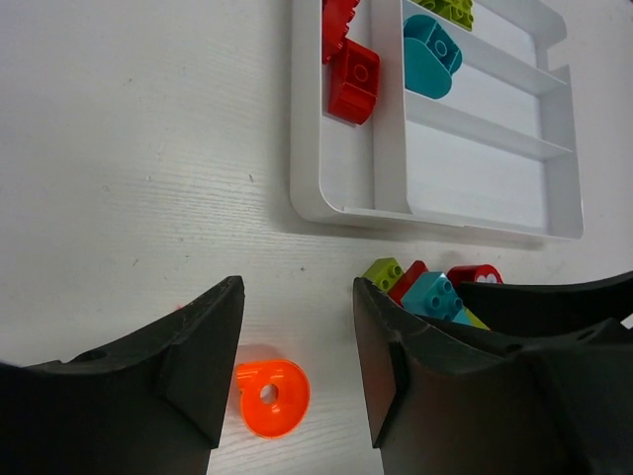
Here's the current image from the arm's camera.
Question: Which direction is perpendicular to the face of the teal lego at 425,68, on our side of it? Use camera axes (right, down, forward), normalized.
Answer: [-0.42, 0.83, -0.38]

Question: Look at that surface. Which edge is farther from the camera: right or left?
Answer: left

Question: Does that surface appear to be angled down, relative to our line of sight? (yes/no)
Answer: yes

